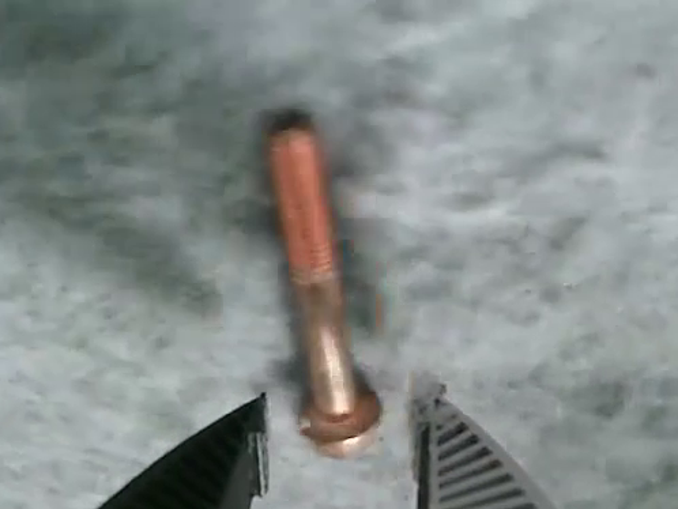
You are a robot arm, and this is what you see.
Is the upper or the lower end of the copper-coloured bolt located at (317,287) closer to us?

the upper end

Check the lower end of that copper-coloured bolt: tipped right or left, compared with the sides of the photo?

right

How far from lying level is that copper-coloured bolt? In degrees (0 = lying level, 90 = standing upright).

1 deg

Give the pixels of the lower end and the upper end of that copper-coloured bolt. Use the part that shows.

(347,456) and (286,113)

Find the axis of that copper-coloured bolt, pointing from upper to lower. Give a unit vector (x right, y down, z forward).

[0.13, 0.85, 0.52]

